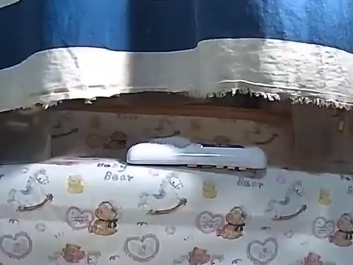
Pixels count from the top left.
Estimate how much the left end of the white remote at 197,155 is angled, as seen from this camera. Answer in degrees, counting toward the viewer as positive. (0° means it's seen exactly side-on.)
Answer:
3
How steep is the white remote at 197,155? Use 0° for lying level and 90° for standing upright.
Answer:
2°.
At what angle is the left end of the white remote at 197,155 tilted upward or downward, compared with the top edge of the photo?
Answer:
Upward by 3°.
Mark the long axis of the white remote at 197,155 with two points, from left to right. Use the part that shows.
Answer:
126,152 and 267,159
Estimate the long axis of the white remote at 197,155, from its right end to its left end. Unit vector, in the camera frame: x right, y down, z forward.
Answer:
(-1.00, -0.03, 0.01)
